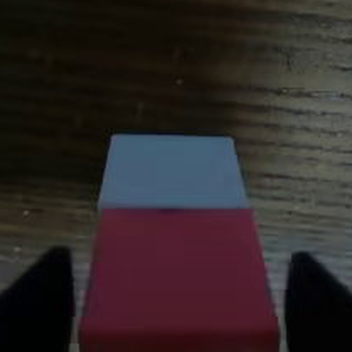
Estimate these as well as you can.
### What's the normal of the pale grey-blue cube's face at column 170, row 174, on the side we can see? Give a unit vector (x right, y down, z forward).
(0.04, -0.89, -0.46)

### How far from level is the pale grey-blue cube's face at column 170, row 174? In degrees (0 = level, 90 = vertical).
88°.

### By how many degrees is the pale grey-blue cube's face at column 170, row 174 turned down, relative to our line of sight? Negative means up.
-63

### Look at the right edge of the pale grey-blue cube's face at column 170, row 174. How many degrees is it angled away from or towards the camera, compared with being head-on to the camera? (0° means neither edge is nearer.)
Away by 4°.

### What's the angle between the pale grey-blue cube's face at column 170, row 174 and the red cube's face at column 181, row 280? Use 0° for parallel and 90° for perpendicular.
5°.

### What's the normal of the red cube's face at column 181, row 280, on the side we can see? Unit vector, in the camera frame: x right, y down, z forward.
(0.04, -0.85, -0.53)

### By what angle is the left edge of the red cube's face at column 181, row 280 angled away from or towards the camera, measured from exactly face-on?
Towards by 4°.

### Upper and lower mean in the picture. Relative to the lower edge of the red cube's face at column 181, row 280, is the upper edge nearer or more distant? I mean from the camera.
More distant.

